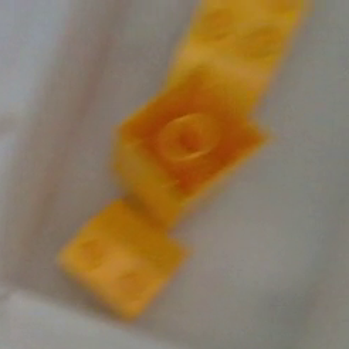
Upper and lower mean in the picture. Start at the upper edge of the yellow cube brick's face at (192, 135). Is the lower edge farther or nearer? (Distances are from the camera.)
Nearer.
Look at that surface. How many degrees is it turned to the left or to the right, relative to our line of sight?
11 degrees to the right.
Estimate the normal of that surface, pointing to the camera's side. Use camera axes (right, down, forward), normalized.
[0.16, -0.26, -0.95]
